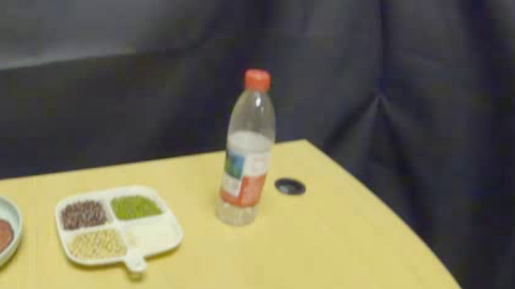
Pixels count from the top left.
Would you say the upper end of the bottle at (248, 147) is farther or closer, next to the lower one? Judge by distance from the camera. closer
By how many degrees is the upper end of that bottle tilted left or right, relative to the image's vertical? 9 deg right
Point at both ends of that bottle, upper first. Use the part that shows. (256, 69) and (232, 225)
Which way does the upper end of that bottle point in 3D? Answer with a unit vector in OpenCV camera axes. x=0.16, y=-0.95, z=-0.28
